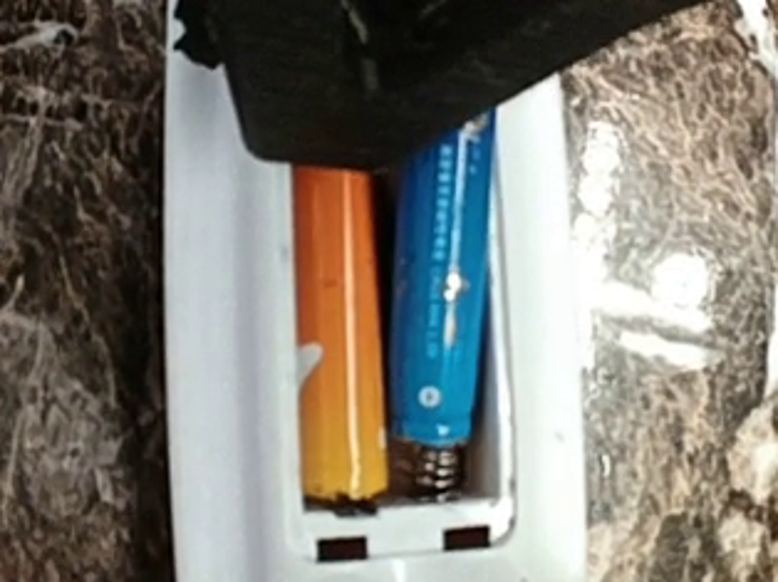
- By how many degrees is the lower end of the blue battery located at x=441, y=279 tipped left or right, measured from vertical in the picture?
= Left by 6 degrees
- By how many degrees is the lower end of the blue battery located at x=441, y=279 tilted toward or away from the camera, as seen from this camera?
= Toward by 4 degrees
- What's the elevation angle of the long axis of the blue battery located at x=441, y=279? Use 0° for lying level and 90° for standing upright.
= 5 degrees
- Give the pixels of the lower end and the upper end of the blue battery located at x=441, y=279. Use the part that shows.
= x=423, y=447 and x=457, y=111
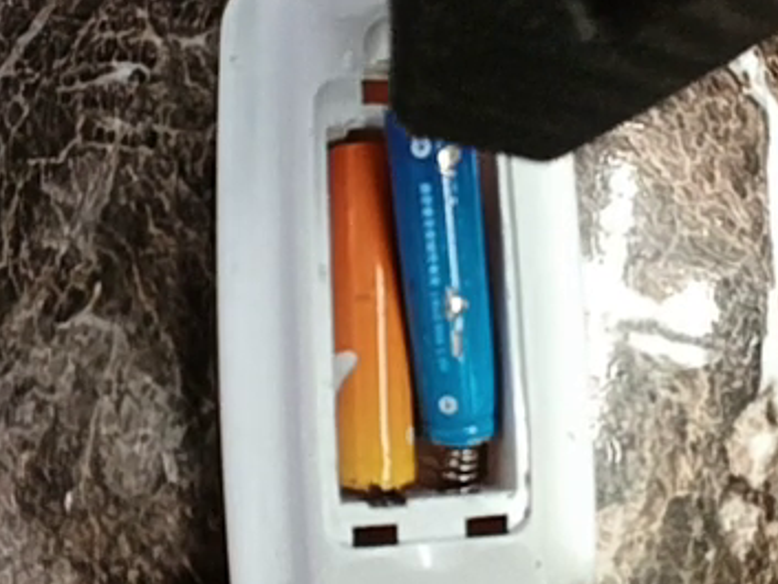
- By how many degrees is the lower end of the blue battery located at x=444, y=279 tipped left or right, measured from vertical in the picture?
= Right by 5 degrees
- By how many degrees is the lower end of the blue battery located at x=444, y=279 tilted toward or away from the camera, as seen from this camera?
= Away by 1 degree
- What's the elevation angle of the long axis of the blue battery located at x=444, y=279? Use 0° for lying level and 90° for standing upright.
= 9 degrees
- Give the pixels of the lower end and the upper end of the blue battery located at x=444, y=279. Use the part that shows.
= x=457, y=448 and x=430, y=111
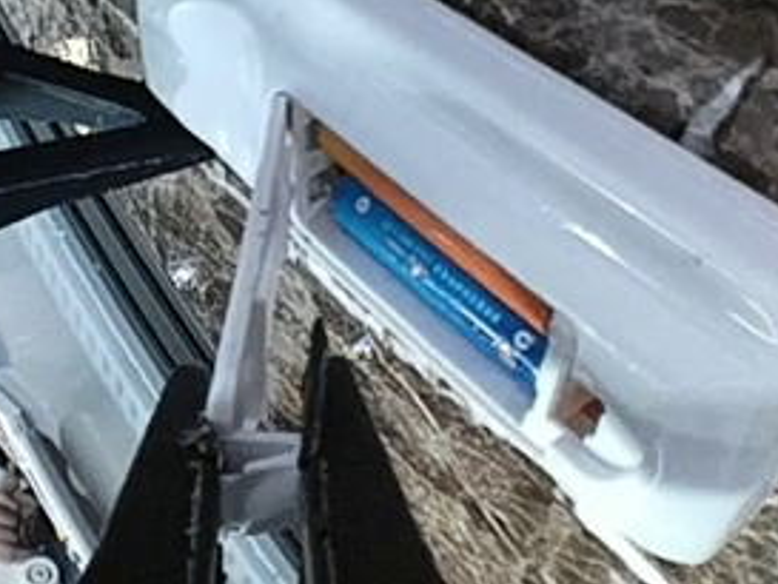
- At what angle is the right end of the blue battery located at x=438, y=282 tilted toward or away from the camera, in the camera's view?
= Toward by 32 degrees
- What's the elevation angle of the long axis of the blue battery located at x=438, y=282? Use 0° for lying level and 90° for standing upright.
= 3 degrees
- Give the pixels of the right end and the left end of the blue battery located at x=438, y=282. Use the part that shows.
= x=545, y=373 and x=332, y=190
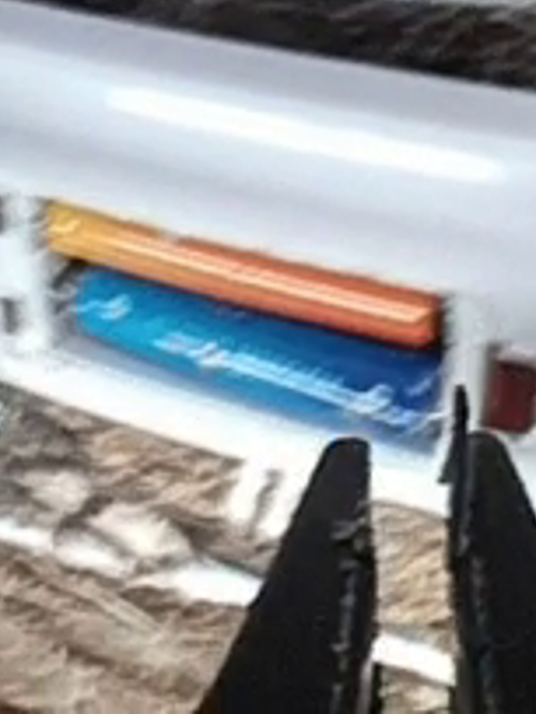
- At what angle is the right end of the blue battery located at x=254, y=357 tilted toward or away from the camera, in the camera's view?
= Toward by 19 degrees
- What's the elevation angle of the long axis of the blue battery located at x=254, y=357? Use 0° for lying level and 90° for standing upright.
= 2 degrees
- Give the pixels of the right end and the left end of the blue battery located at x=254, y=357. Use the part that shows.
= x=440, y=410 and x=71, y=296
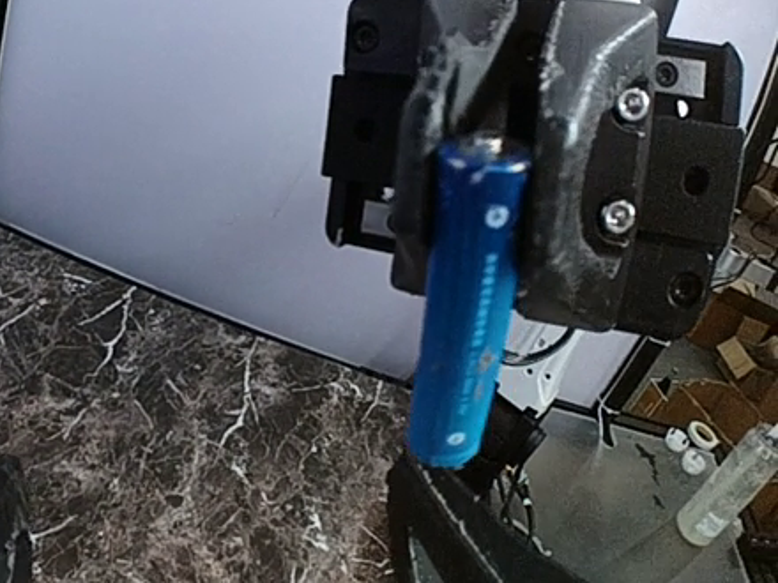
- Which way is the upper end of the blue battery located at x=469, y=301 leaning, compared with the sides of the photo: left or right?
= Right
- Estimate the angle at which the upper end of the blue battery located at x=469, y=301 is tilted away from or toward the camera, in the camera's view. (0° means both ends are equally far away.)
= Toward by 32 degrees
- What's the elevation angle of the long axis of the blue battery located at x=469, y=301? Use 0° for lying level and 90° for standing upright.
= 72 degrees
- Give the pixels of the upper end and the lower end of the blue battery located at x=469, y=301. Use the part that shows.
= x=486, y=135 and x=439, y=466
